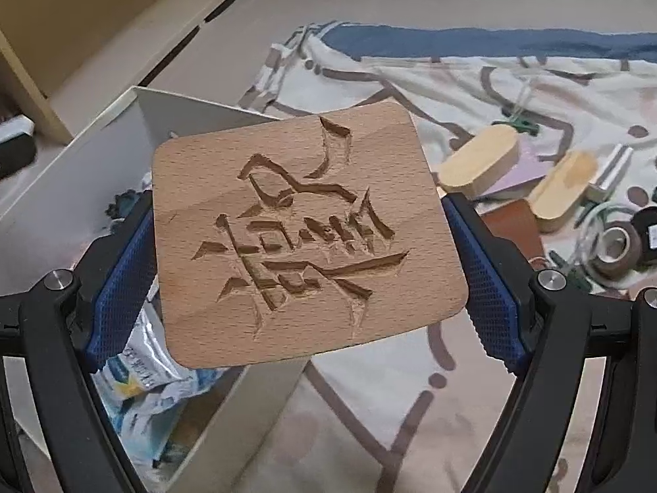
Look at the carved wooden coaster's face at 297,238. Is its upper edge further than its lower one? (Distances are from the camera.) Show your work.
Normal (right, down, forward): [0.05, -0.18, -0.98]
Result: Yes.

